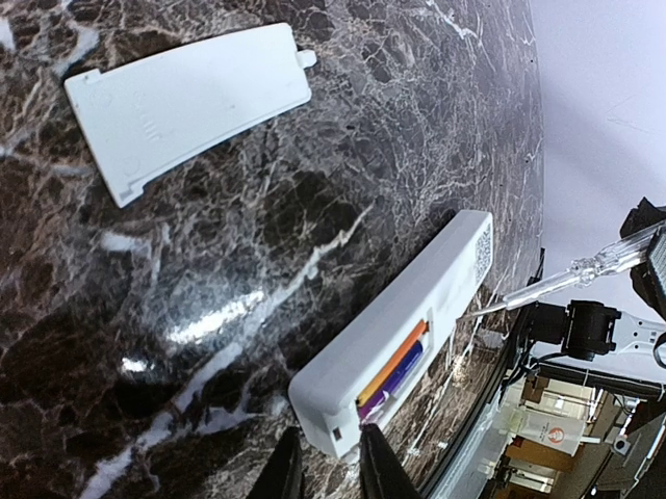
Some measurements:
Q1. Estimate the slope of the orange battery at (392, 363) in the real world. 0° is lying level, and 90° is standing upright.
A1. 2°

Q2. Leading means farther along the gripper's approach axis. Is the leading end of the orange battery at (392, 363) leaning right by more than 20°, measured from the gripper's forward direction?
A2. yes

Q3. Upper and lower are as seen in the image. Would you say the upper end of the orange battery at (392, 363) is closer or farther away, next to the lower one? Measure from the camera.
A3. farther away

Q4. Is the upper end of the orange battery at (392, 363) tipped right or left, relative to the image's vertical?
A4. right

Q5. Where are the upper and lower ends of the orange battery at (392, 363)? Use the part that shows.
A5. (425, 322) and (357, 404)

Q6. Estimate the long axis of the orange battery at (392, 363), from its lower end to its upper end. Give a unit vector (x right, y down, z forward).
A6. x=0.63, y=-0.48, z=0.61

